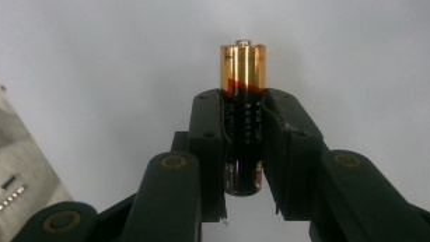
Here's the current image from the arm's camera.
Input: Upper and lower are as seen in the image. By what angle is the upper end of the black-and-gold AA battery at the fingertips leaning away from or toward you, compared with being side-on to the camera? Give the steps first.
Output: Ends: upper [244, 41]; lower [244, 195]
Axis, lower to upper (right, down, forward): (-0.04, -0.95, -0.32)
Result: toward me by 19°
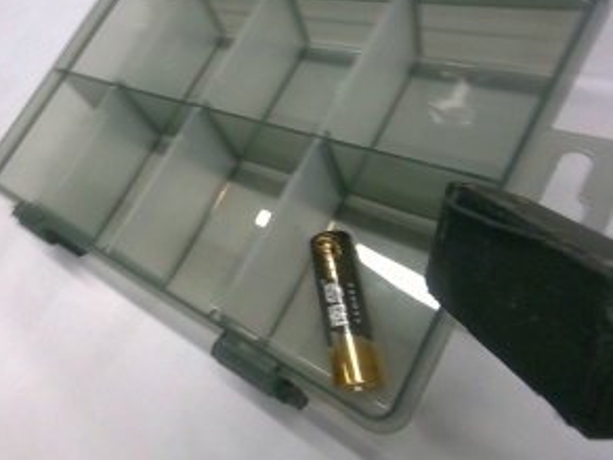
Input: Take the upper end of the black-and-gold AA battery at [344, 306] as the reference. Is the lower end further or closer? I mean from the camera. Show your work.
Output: Ends: lower [362, 388]; upper [327, 231]
Axis, upper to lower (right, down, forward): (0.18, 0.91, -0.38)
Result: closer
